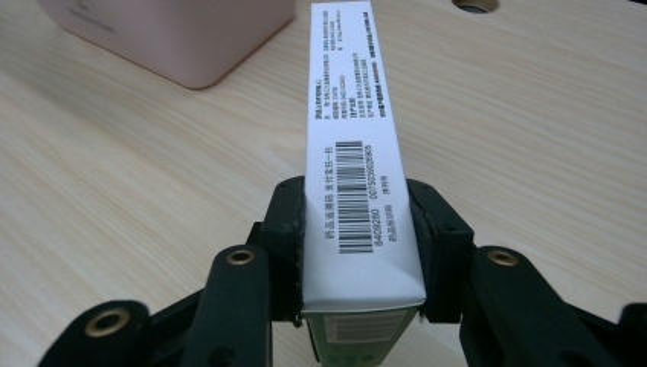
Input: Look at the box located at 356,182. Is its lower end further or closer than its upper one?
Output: closer
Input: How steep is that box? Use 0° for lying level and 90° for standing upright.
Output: 0 degrees
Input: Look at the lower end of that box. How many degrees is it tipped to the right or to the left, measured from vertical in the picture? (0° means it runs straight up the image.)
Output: 4 degrees right
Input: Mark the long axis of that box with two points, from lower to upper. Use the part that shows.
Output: 368,366 and 344,1
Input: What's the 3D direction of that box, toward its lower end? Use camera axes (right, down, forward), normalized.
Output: [0.00, 0.83, -0.55]
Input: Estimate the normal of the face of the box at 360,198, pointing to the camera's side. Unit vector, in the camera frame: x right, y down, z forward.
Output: [-0.04, -0.56, -0.83]
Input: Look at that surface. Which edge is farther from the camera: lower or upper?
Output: upper
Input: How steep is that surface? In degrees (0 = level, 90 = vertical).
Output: 2 degrees
